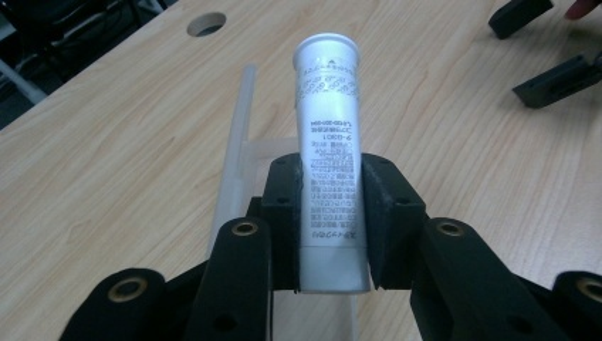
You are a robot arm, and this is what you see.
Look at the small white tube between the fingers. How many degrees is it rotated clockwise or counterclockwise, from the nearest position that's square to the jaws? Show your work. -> Ends: upper (325, 33); lower (333, 293)
Axis, lower to upper (right, down, forward): (0.00, -0.93, 0.37)
Fingers: (0.00, -0.32, 0.95)
Result: 0°.
